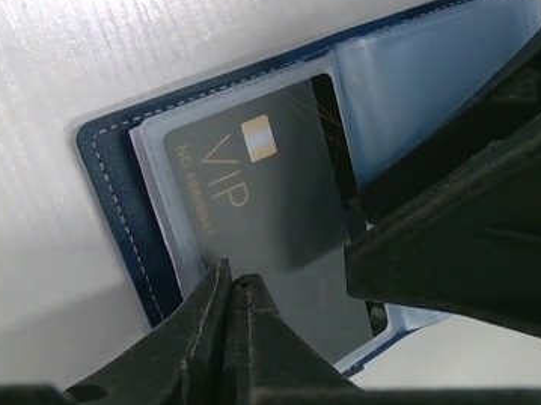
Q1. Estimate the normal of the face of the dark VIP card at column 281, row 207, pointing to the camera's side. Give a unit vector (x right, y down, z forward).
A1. (0.46, 0.14, -0.87)

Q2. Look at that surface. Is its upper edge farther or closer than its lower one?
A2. closer

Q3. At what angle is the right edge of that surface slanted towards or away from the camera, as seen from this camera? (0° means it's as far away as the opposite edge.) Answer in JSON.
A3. {"direction": "away", "degrees": 29}

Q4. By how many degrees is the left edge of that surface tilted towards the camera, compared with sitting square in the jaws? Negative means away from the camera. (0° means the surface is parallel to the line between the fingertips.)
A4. 27

